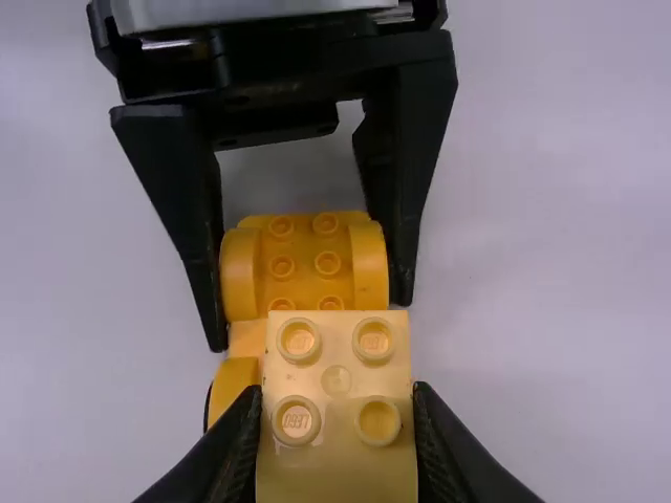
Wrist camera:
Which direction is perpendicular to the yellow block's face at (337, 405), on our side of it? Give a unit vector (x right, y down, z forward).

[-0.04, -0.41, -0.91]

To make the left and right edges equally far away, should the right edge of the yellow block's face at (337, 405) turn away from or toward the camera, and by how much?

turn it 2° away from the camera

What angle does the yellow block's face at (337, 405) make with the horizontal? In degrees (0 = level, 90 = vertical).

4°

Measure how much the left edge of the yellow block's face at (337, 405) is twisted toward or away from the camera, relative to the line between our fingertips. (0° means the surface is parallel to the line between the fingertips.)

1° away

